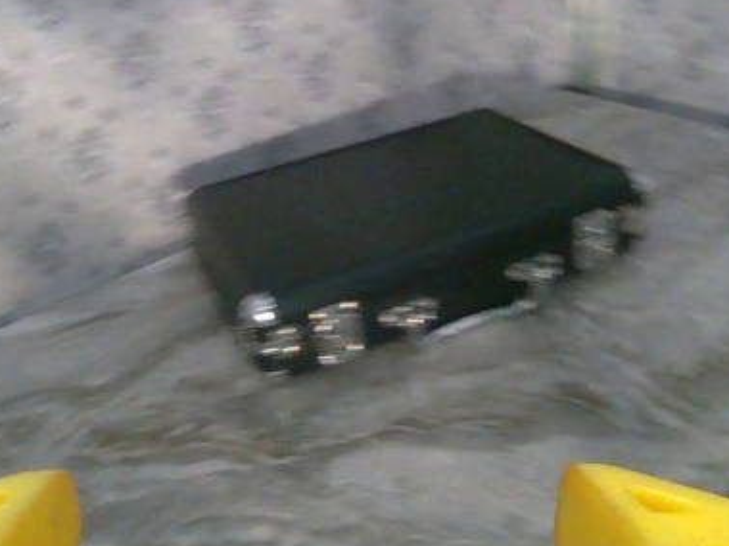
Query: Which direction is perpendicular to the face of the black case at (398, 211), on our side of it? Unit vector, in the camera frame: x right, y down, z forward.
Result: [-0.09, -0.84, -0.54]
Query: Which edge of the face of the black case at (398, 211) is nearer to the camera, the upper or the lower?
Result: lower
